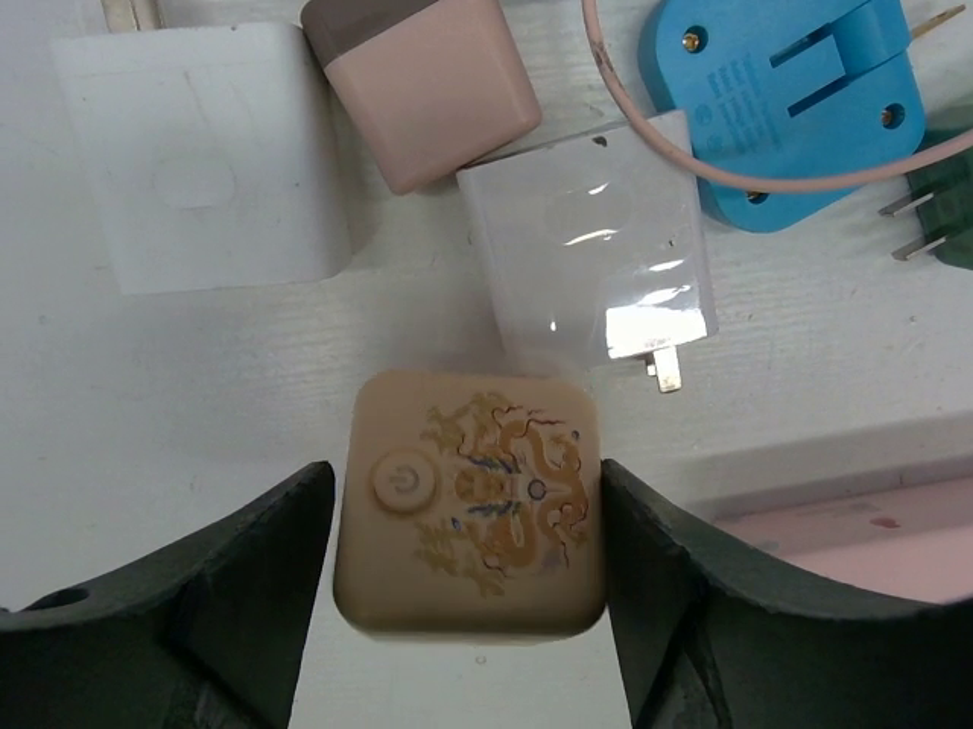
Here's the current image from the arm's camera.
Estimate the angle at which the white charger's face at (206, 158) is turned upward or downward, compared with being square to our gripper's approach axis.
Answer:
Upward by 28 degrees
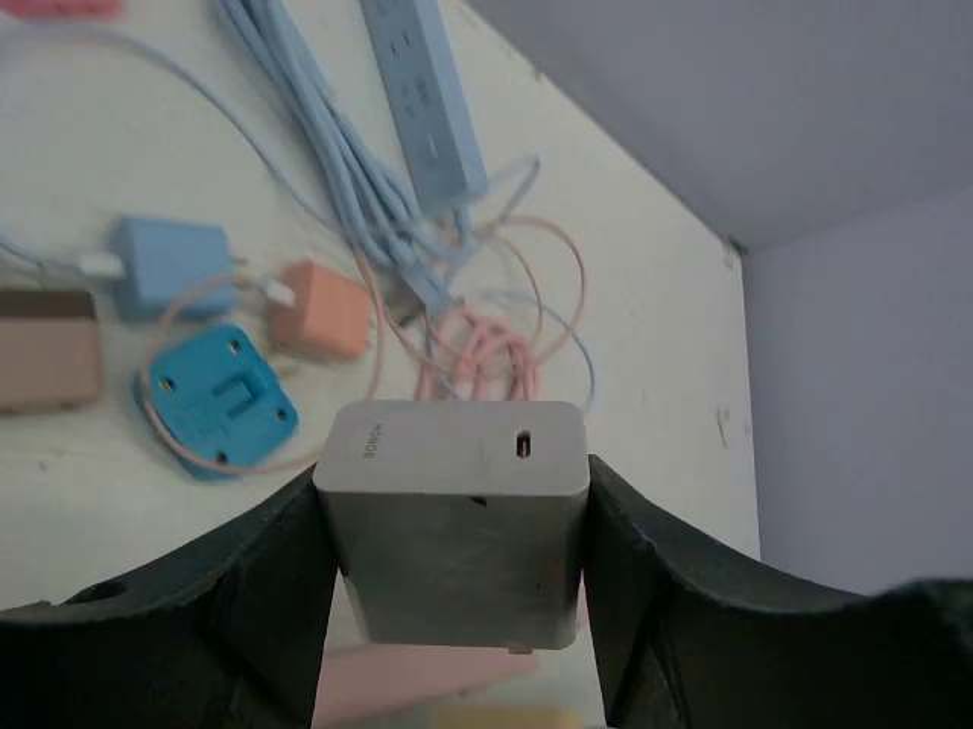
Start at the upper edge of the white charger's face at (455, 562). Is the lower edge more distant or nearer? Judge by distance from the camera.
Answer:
More distant
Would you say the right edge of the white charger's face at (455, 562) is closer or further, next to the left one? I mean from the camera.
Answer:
Closer
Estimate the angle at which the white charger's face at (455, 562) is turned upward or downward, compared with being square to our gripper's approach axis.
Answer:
Upward by 13 degrees
